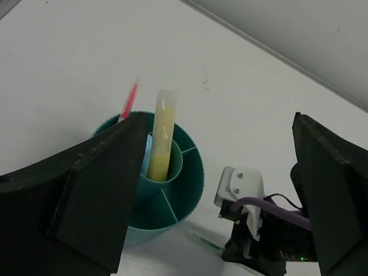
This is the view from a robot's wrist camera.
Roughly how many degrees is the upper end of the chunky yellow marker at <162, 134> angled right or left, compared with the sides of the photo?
right by 7 degrees

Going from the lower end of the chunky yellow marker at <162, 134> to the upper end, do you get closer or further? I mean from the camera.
closer

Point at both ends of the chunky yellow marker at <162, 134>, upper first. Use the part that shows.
<168, 90> and <157, 181>

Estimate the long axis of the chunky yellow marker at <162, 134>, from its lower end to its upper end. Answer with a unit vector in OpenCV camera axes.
[0.11, -0.96, -0.27]

